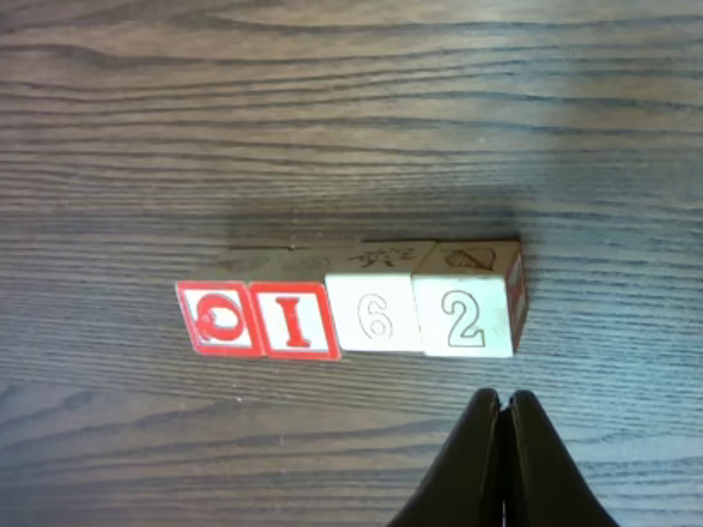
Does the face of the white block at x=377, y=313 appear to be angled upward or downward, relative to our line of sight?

down

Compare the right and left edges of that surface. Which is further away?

left

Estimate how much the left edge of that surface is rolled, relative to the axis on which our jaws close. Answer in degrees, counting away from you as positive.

11

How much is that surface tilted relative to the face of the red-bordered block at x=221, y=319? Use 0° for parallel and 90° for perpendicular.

1 degree

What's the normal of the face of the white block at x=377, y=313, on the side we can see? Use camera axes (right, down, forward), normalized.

x=-0.42, y=0.39, z=-0.82

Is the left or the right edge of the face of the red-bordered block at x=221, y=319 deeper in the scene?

left

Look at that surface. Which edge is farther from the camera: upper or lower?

lower

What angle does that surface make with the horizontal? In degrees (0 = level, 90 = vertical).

1 degree

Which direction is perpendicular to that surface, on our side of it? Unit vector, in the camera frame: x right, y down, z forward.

x=-0.44, y=0.38, z=-0.82

